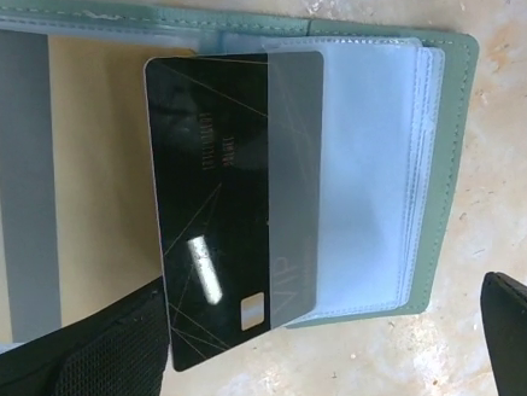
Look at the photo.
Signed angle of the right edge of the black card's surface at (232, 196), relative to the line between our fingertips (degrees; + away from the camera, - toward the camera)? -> 42
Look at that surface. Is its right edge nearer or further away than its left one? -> further away
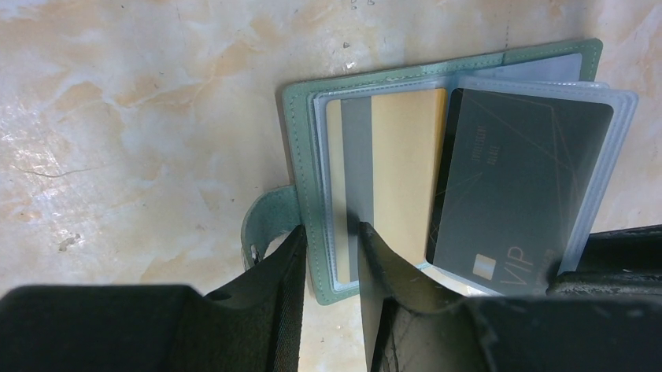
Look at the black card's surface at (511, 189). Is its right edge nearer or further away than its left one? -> nearer
